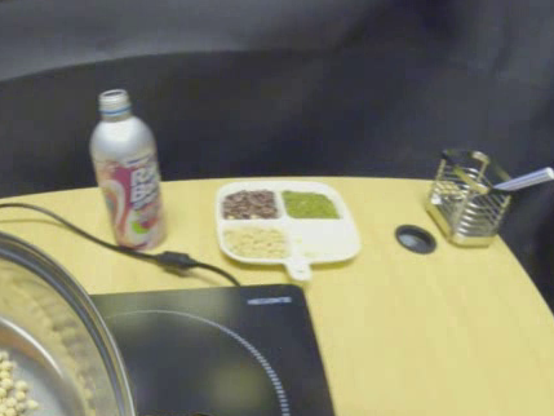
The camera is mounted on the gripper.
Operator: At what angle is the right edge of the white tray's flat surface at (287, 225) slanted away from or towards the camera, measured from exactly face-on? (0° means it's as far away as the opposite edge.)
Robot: 3° away
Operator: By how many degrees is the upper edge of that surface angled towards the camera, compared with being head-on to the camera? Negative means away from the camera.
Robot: -51
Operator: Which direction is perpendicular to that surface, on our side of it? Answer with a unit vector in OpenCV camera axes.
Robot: [0.01, -0.81, -0.59]
